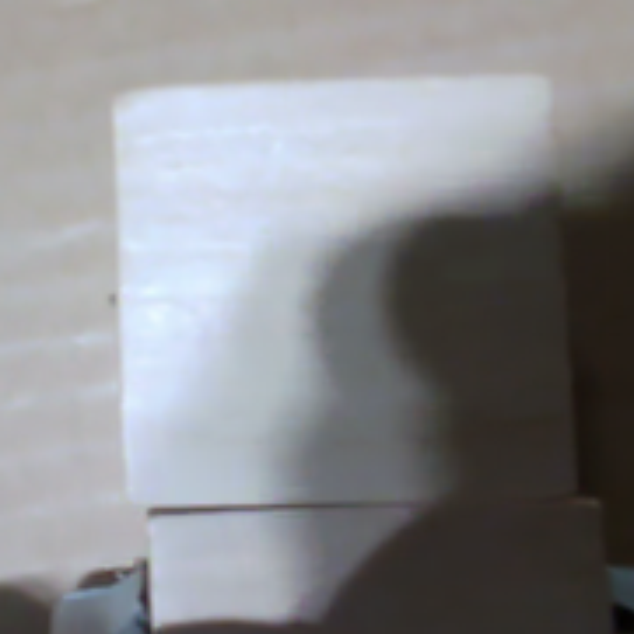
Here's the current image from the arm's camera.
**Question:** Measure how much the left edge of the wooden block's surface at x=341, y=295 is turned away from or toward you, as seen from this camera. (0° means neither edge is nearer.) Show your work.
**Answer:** Normal (right, down, forward): (0.06, -0.09, -0.99)
Result: 4° toward

